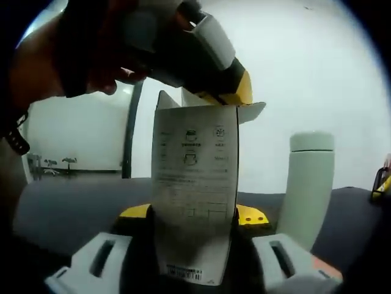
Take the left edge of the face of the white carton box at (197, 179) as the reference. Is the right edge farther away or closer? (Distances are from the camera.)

closer

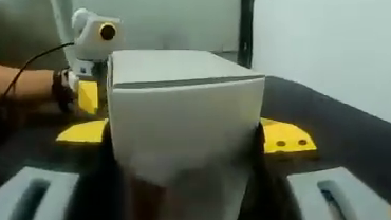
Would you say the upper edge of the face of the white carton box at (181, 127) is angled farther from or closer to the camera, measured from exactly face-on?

closer

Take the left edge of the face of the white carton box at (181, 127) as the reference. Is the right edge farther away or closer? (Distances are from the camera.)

farther away

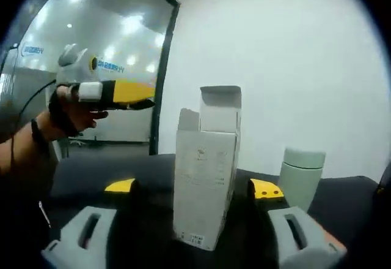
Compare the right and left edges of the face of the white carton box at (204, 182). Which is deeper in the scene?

left

